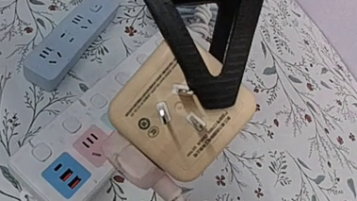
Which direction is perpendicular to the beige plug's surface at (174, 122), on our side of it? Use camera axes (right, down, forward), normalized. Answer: x=0.06, y=0.10, z=-0.99
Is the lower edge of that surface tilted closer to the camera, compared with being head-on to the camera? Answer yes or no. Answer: no
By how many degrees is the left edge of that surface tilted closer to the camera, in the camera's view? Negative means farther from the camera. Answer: 3
